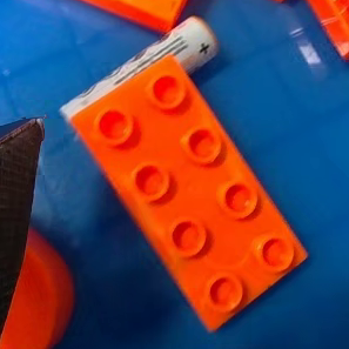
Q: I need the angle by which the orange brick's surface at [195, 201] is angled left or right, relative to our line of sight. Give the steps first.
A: Normal (right, down, forward): [0.20, -0.06, -0.98]
Result: 14 degrees right
